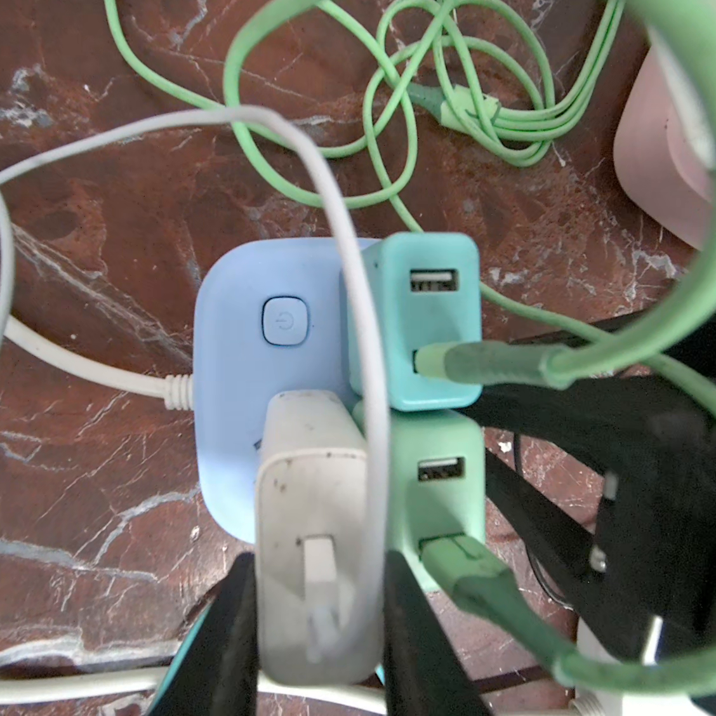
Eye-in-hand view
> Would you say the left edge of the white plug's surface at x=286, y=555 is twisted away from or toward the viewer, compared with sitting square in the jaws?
toward
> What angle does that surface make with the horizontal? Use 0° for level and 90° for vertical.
7°
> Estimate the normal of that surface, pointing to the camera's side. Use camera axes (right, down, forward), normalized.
(0.23, -0.04, -0.97)
